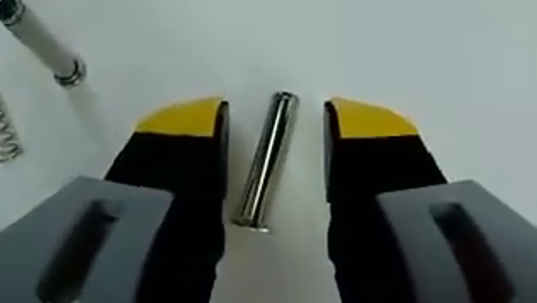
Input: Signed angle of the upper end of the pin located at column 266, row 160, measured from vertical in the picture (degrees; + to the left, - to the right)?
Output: -17
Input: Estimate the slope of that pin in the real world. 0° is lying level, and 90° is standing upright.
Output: 2 deg.
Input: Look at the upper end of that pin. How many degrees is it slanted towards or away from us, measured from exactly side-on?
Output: 7 deg away.
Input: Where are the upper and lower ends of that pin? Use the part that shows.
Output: column 287, row 92 and column 245, row 227
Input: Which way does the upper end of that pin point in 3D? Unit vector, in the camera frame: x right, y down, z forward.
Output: [0.27, -0.95, 0.13]
